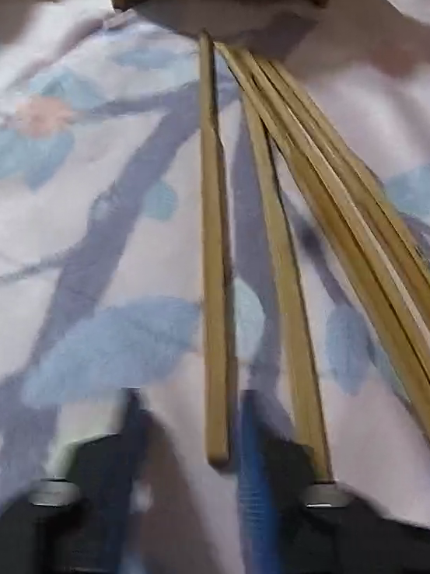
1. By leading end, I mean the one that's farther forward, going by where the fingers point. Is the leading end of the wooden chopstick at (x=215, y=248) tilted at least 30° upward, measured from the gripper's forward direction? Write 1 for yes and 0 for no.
1
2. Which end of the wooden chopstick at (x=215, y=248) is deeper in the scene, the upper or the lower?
upper
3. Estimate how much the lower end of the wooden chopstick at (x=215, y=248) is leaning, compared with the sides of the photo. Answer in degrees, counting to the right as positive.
2
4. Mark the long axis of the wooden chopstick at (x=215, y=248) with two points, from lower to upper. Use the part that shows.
(x=221, y=467) and (x=205, y=31)
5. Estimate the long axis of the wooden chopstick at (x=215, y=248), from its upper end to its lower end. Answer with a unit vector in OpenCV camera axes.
x=0.03, y=0.86, z=-0.50
